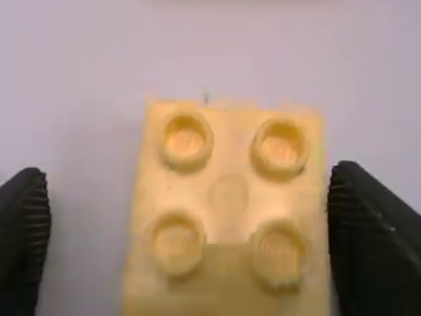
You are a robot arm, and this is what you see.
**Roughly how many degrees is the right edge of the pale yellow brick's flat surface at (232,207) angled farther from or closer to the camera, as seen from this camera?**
3 degrees farther from the camera

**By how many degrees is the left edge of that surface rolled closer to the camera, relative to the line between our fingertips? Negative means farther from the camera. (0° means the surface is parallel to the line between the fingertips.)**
-1

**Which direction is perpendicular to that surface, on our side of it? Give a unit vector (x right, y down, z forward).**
(0.01, -0.19, -0.98)

